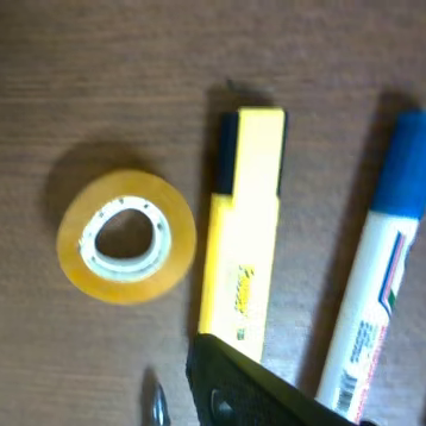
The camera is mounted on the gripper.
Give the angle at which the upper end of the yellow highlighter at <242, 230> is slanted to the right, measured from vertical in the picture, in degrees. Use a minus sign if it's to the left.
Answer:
6
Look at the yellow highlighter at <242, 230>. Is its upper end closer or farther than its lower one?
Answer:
Closer
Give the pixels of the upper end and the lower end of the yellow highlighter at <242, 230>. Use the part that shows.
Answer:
<255, 107> and <228, 353>
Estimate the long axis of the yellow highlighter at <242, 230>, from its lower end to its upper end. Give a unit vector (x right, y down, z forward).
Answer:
(0.09, -0.98, -0.19)
